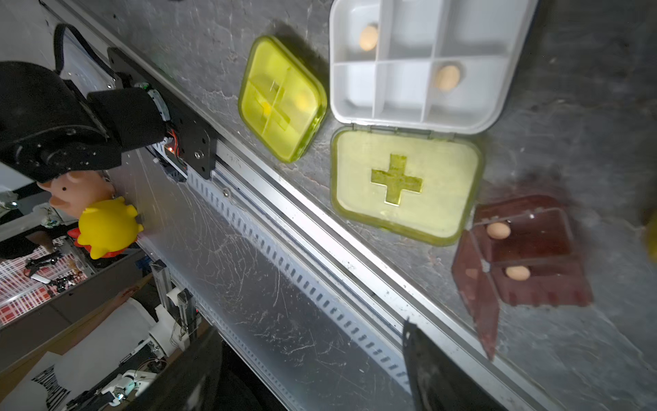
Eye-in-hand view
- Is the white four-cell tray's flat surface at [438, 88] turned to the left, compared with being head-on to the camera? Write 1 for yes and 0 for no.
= 1
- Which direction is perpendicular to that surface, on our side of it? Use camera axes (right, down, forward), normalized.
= x=-0.53, y=0.39, z=-0.75
